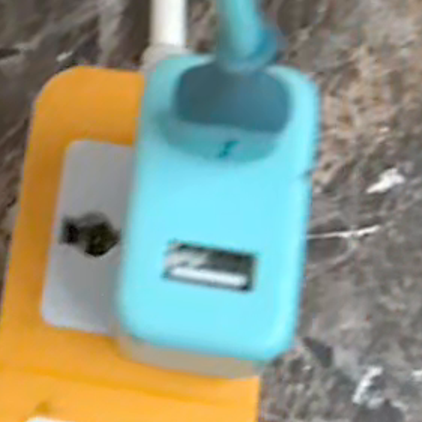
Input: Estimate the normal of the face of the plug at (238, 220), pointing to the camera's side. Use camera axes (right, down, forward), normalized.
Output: (0.07, -0.17, -0.98)
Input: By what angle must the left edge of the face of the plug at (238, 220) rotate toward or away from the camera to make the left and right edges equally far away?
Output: Turn it 6° away from the camera
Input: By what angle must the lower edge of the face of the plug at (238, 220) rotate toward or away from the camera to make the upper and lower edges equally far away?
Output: Turn it 9° away from the camera
